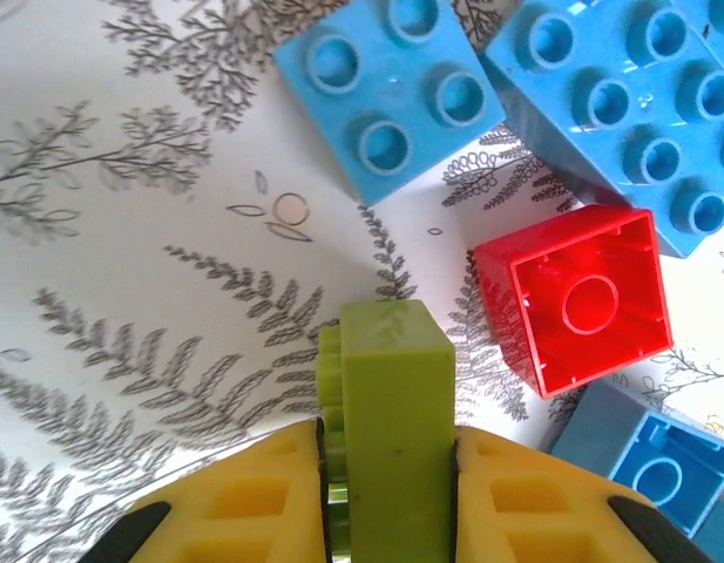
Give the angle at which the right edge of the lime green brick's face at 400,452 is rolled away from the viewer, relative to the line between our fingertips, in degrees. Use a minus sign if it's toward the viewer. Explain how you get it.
Normal (right, down, forward): (0.05, 0.20, -0.98)
Line between the fingertips: (1.00, -0.02, -0.05)
Result: 6
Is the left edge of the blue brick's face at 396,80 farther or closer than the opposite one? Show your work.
Normal (right, down, forward): (0.11, 0.20, -0.97)
Result: Closer
